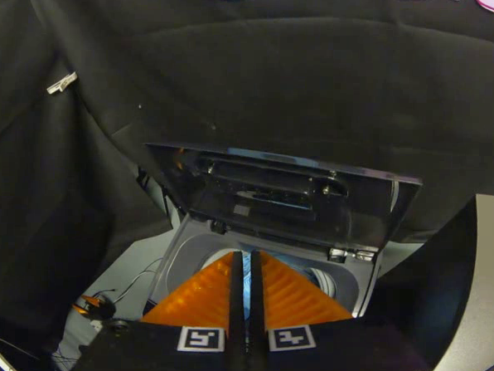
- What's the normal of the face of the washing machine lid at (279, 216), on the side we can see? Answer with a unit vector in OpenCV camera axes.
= x=-0.37, y=0.79, z=-0.50
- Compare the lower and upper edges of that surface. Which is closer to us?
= Upper
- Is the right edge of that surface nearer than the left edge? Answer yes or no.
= Yes
